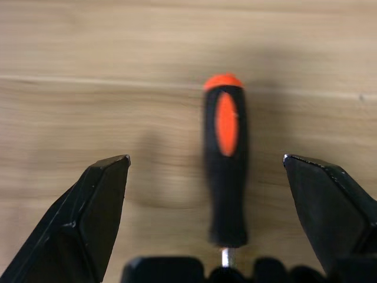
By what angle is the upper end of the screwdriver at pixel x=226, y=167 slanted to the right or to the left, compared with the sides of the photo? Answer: left by 1 degree
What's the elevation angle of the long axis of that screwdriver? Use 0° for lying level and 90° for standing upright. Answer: 9 degrees
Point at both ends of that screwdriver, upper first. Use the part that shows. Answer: x=224, y=74 and x=228, y=267
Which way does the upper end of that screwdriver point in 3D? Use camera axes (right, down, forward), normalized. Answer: (0.01, -0.98, 0.22)
